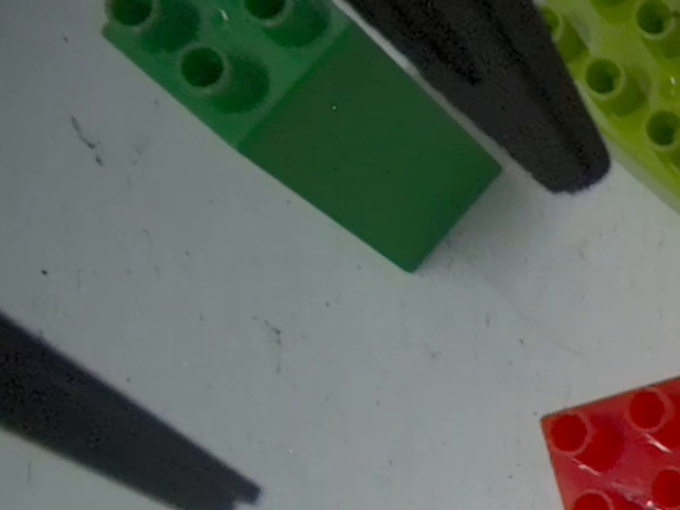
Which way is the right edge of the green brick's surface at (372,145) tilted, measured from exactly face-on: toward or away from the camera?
away from the camera

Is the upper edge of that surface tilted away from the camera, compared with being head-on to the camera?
nope

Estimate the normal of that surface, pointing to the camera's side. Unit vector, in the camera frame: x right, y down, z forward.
(0.42, 0.50, -0.75)

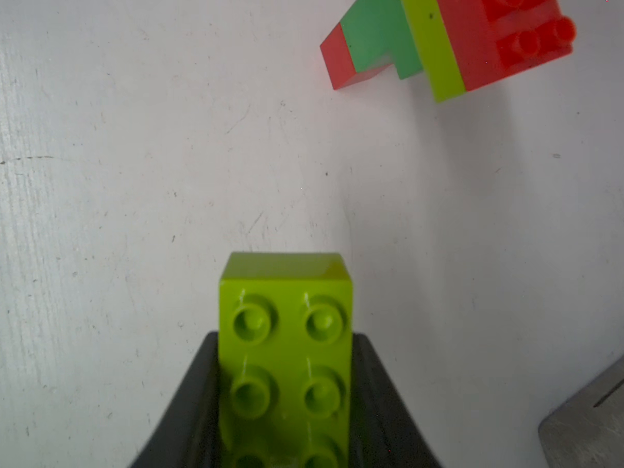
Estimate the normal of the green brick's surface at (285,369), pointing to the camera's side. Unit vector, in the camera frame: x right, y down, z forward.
(0.10, 0.20, -0.97)

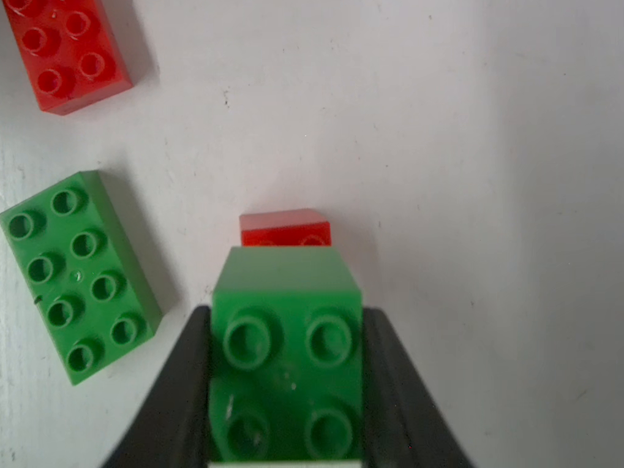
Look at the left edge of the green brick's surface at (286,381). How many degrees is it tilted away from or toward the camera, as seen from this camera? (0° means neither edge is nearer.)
toward the camera by 3°

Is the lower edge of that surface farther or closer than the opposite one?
farther

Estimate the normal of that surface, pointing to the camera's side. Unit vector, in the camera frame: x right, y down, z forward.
(0.11, 0.12, -0.99)

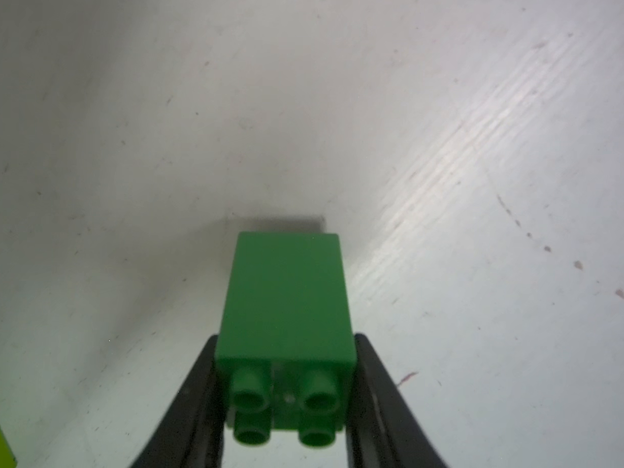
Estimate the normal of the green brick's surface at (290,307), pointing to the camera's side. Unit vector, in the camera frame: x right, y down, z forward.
(0.06, -0.75, -0.66)

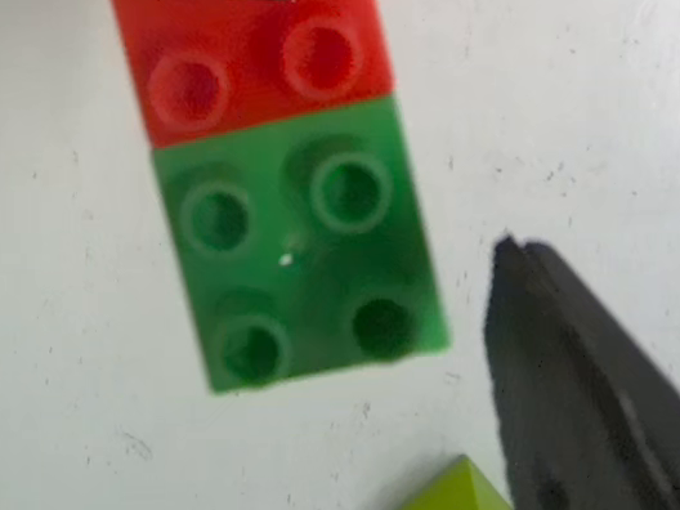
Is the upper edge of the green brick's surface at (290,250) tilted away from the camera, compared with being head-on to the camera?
nope

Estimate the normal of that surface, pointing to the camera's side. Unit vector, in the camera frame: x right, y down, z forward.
(0.03, 0.49, -0.87)

